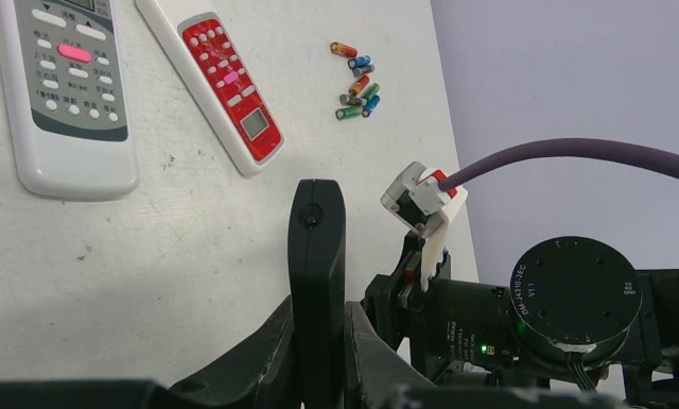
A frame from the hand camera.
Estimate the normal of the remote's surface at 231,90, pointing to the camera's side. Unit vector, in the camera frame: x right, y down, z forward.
[0.82, -0.18, -0.54]
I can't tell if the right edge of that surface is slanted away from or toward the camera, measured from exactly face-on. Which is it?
Away from the camera
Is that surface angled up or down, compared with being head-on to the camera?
Up
